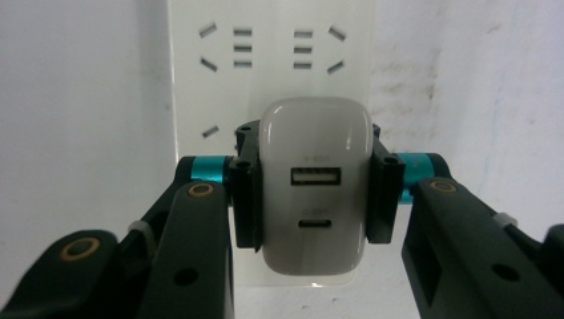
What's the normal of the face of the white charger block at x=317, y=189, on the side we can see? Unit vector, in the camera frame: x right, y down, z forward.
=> x=0.00, y=0.20, z=-0.98
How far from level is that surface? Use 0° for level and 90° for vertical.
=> 2°.
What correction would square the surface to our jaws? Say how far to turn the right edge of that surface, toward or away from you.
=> 0°.
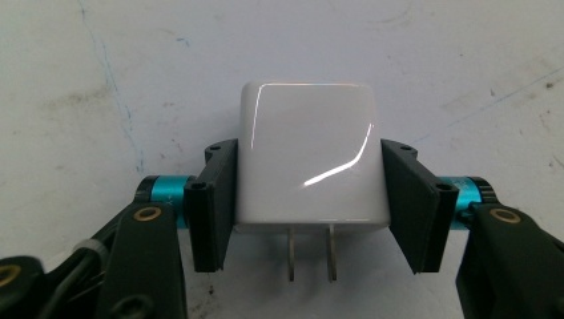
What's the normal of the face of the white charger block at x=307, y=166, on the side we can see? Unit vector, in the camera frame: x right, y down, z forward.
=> x=0.05, y=-0.37, z=-0.93
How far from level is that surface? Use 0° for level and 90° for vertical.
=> 1°.
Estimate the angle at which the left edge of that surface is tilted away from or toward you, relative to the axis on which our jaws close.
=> 3° toward me.
